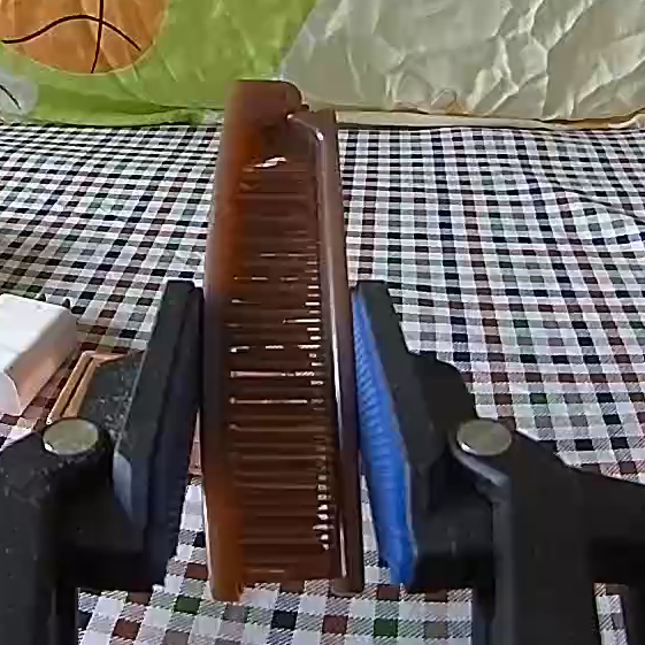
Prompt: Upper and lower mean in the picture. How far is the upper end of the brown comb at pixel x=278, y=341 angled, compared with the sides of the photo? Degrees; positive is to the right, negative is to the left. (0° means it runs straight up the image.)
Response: -1

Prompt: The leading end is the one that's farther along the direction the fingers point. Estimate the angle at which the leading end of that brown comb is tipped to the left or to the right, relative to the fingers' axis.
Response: 1 degree to the left

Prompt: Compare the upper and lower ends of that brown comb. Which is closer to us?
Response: the lower end

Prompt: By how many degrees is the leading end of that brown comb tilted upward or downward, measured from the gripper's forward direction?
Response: 36 degrees upward

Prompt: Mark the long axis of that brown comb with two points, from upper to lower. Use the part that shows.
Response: x=274, y=80 and x=281, y=600

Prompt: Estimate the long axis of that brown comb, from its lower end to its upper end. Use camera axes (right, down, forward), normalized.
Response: (-0.05, -0.92, 0.38)

